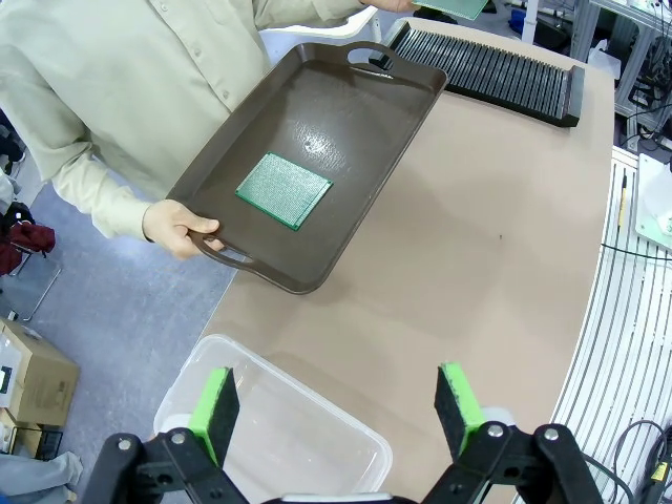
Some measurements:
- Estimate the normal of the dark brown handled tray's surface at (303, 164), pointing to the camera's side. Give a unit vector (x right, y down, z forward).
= x=-0.26, y=-0.38, z=-0.89
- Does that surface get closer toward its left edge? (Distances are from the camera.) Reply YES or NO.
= NO
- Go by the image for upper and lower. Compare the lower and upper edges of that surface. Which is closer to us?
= lower
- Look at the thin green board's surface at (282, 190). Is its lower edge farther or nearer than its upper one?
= nearer
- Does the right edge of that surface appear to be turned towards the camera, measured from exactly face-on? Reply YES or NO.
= YES
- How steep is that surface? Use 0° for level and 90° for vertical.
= 4 deg
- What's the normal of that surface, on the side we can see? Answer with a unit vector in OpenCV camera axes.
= x=-0.25, y=-0.40, z=-0.88
